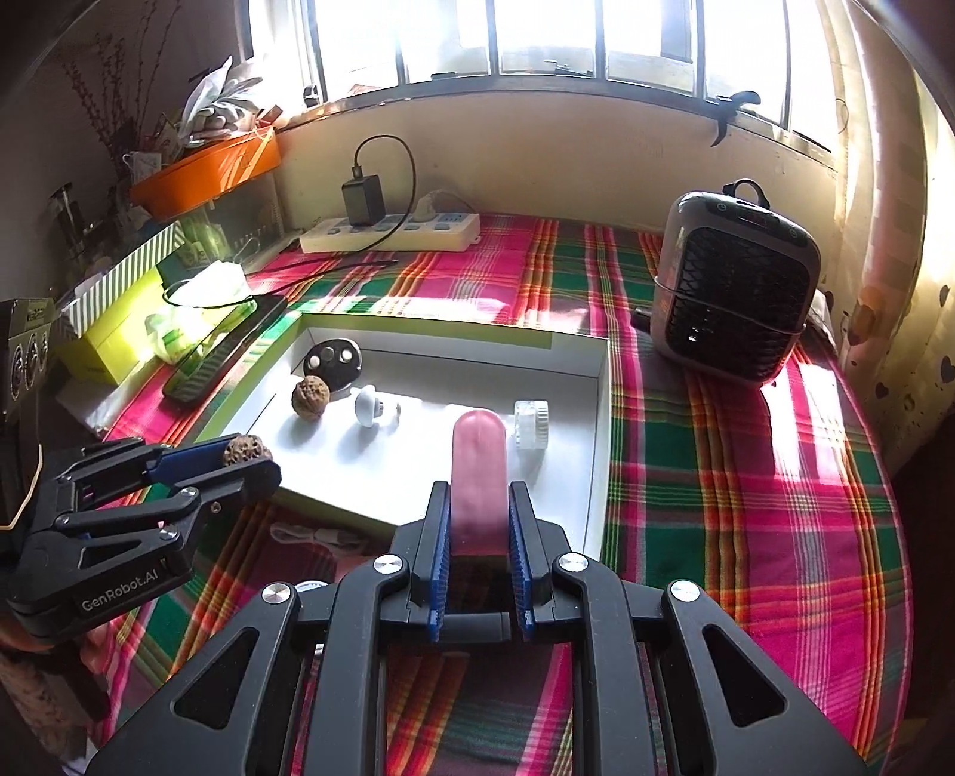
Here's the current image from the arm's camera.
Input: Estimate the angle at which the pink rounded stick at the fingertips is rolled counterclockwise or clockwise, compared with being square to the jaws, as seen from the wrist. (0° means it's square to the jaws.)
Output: 1 deg counterclockwise
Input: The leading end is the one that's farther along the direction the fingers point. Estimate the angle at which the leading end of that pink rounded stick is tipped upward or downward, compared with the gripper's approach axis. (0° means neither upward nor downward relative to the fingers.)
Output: 50 deg upward
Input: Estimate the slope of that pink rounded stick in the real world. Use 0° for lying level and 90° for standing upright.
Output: 18 deg
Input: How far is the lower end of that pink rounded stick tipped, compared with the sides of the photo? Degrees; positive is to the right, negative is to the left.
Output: 1
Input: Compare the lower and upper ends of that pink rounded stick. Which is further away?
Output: the upper end
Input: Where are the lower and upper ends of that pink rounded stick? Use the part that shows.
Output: (480, 555) and (478, 409)
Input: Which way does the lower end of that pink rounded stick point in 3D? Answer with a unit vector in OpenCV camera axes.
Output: x=0.01, y=0.89, z=-0.46
